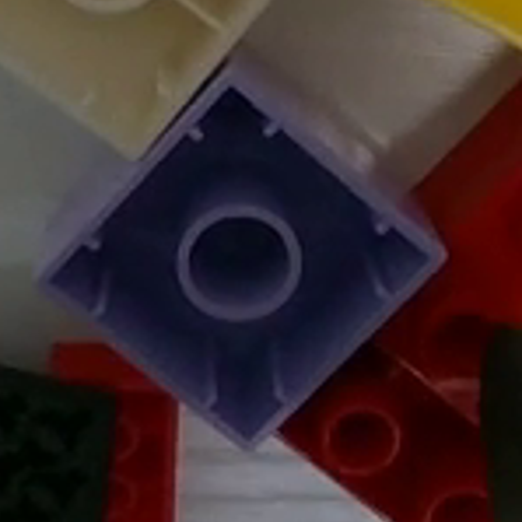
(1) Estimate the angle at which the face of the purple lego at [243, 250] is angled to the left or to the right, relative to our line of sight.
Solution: 2° right
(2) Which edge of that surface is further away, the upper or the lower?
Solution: lower
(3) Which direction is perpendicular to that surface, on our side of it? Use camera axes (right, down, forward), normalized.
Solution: x=0.04, y=0.33, z=-0.94
